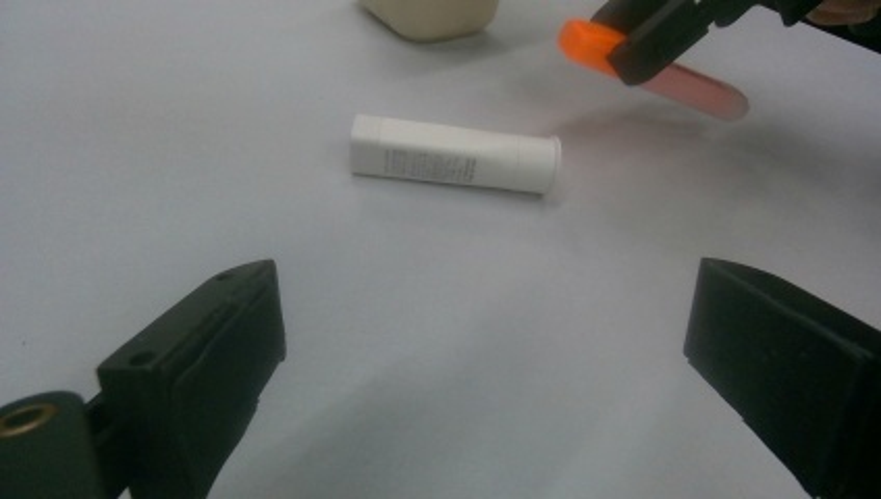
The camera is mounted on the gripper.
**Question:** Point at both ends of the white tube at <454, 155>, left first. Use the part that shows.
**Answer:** <351, 142> and <558, 169>

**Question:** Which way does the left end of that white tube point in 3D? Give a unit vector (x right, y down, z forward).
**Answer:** (-0.99, -0.12, -0.07)

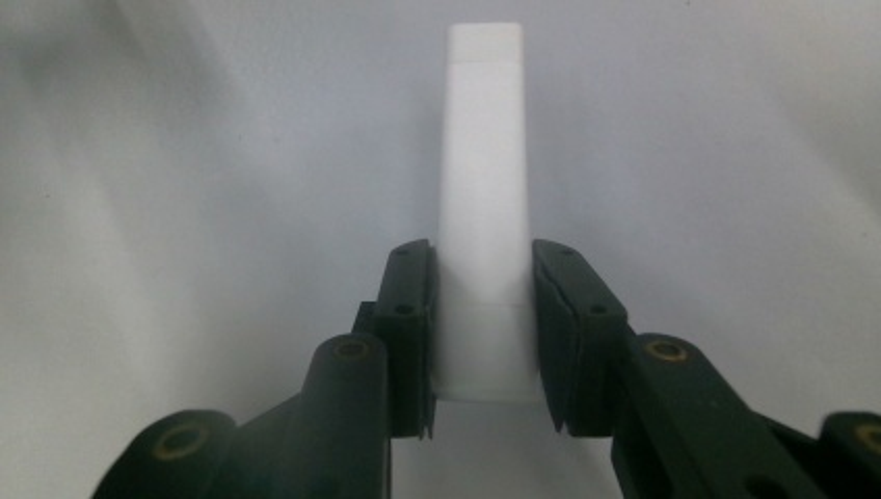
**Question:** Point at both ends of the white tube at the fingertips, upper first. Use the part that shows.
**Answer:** <482, 24> and <485, 399>

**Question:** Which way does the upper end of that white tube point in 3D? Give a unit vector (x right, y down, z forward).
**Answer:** (0.02, -0.97, 0.24)

